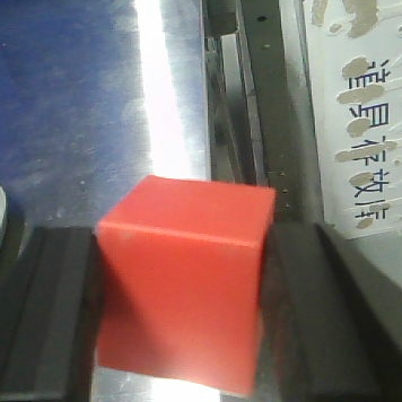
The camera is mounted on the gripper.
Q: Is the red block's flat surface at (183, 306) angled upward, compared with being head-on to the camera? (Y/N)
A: N
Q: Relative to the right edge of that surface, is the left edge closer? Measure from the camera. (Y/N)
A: N
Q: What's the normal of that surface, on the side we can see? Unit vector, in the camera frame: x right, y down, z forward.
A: [-0.17, 0.48, -0.86]
